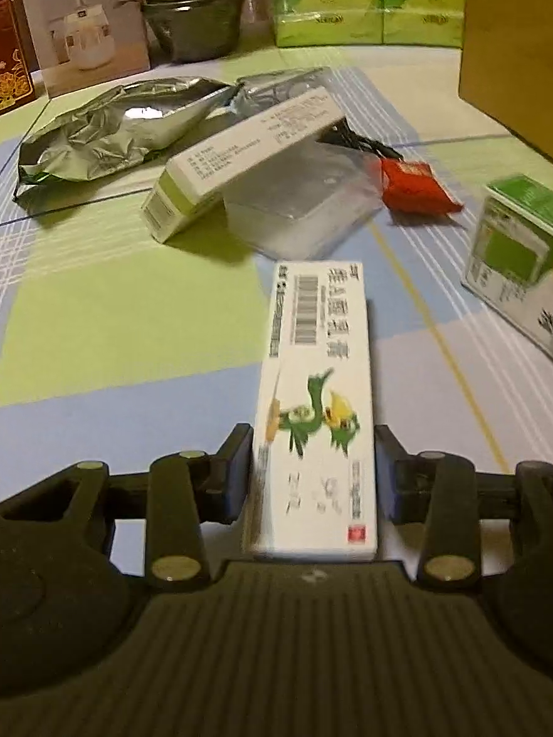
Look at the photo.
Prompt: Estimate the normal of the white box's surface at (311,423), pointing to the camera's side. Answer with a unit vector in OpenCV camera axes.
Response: (-0.07, -0.58, -0.81)

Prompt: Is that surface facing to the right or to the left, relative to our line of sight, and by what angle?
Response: 1 deg left

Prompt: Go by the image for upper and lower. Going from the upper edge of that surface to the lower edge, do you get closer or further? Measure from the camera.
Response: closer

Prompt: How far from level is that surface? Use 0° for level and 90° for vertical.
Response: 1 deg

